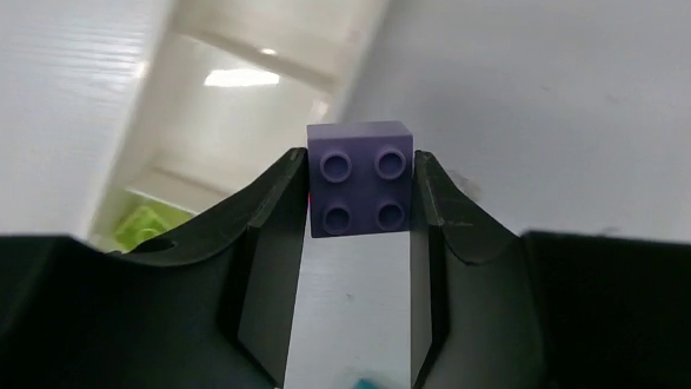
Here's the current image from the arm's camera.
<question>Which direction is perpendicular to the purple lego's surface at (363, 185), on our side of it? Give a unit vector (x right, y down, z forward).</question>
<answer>x=0.04, y=0.33, z=-0.94</answer>
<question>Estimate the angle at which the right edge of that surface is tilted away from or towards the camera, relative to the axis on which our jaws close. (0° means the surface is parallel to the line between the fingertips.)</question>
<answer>5° away</answer>
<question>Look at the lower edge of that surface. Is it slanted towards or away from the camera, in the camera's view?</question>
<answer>away</answer>
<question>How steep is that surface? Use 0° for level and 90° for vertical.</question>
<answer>1°</answer>
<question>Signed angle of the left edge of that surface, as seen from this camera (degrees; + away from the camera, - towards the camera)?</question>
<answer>-4</answer>
